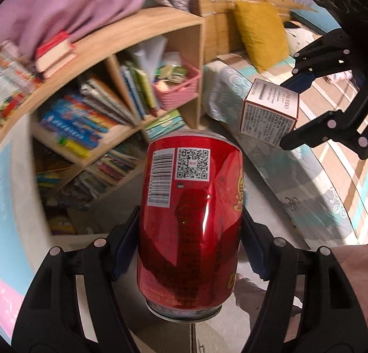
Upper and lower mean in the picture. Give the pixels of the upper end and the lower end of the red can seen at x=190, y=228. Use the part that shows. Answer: x=199, y=130 and x=180, y=322
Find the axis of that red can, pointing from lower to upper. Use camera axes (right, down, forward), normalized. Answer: (0.10, -0.98, 0.19)
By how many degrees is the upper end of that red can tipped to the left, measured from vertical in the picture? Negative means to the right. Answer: -5
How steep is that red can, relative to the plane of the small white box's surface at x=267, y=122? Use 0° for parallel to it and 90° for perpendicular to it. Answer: 64°
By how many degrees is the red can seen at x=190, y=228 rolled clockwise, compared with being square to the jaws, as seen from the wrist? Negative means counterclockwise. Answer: 6
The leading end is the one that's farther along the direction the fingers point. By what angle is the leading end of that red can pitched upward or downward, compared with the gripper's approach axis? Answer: up by 61°
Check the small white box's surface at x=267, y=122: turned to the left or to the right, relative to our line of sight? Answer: left
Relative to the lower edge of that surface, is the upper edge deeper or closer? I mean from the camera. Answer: closer
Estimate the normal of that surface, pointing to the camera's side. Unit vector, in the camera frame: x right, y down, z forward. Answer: (-0.46, 0.80, -0.38)
